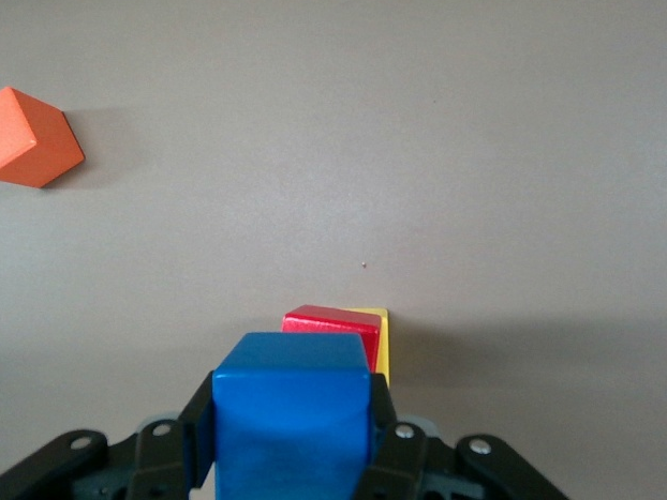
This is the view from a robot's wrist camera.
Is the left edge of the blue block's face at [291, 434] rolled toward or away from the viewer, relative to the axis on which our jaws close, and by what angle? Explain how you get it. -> Normal (right, down, forward): x=-0.01, y=0.03, z=-1.00
Line between the fingertips: x=1.00, y=-0.01, z=0.02
Result: 2 degrees away from the viewer
